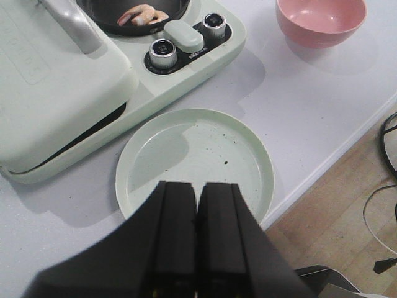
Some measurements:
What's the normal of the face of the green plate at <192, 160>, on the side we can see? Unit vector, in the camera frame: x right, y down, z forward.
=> (0.02, -0.47, -0.88)
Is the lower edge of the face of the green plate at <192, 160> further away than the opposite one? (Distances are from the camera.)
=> No.
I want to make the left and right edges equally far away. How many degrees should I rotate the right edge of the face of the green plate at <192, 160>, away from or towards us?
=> 0°.
